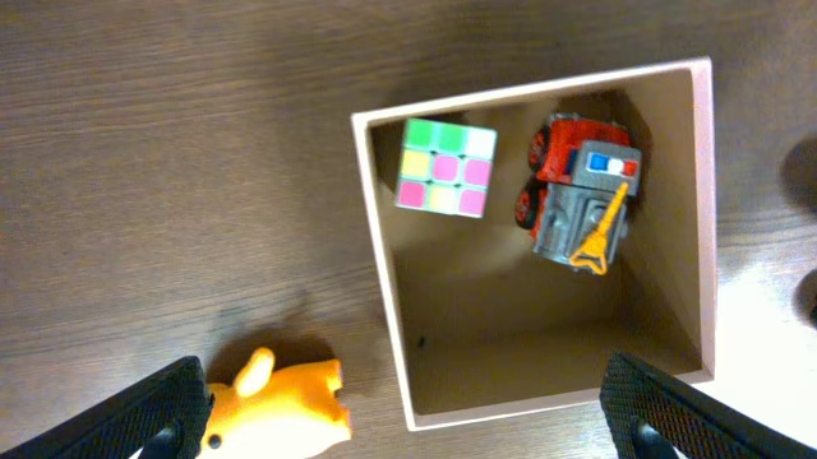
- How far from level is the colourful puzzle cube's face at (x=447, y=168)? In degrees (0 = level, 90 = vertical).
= 4°
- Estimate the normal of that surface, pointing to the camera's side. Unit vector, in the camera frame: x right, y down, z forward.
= (0.04, 0.23, -0.97)
